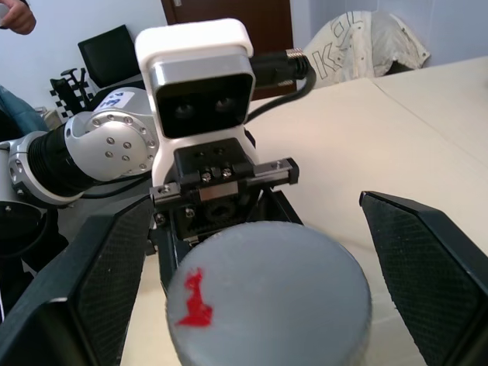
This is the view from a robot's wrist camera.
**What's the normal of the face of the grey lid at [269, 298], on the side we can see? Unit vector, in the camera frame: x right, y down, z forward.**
(-0.10, -0.75, -0.65)

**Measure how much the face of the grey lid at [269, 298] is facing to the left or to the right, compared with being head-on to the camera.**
Left by 2 degrees

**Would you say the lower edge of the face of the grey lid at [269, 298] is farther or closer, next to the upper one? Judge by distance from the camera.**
Closer

